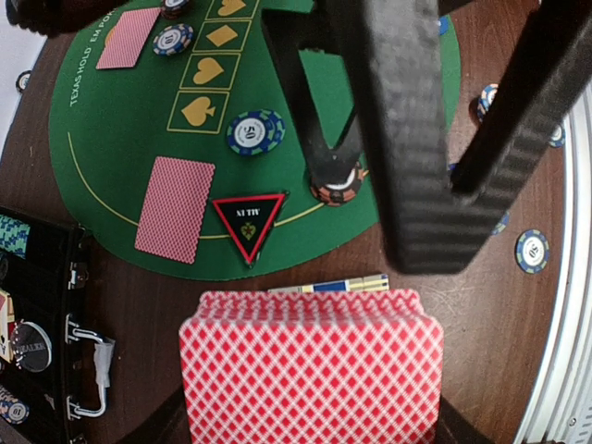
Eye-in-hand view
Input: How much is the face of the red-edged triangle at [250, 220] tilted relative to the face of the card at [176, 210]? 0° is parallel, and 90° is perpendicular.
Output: 0°
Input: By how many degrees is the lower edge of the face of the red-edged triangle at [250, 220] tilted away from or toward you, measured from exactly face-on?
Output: Toward by 6°
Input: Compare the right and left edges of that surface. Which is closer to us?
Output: Right
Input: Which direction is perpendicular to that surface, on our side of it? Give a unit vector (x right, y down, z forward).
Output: [-0.11, -0.10, -0.99]
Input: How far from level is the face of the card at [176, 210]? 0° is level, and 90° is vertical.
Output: 1°
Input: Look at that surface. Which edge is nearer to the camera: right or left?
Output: Right
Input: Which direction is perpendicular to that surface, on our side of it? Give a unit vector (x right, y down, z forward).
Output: [-0.10, -0.10, -0.99]
